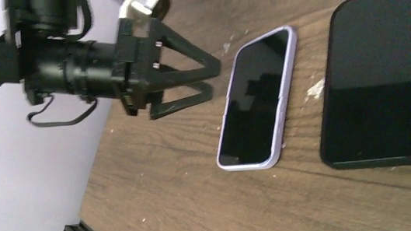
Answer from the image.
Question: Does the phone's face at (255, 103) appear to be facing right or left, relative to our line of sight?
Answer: left

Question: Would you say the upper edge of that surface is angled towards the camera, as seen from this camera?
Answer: nope

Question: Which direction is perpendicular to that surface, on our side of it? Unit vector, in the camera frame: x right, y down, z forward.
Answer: (-0.72, -0.37, -0.59)

